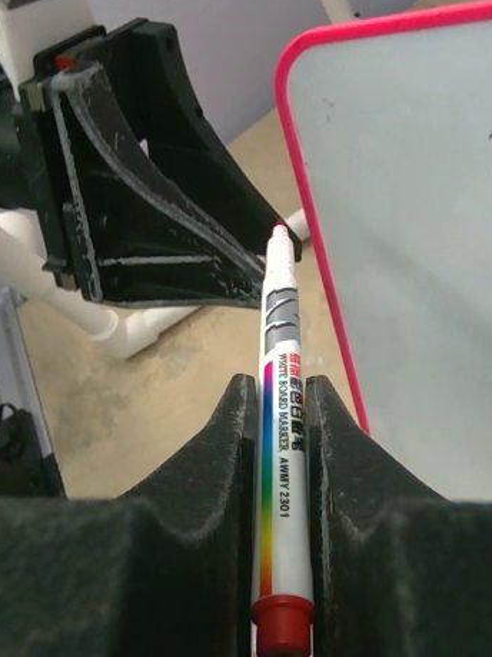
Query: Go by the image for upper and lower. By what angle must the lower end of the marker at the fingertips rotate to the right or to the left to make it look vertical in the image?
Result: turn it left by 1 deg
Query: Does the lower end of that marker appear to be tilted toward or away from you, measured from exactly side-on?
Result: toward
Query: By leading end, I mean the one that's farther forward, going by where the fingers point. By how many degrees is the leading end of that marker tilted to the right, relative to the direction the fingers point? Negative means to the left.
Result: -1
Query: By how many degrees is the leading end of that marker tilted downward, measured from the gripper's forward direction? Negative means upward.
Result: 15
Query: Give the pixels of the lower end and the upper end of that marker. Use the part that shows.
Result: column 286, row 656 and column 278, row 226
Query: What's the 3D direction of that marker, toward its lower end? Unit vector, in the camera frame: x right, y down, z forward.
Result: x=-0.04, y=0.54, z=-0.84
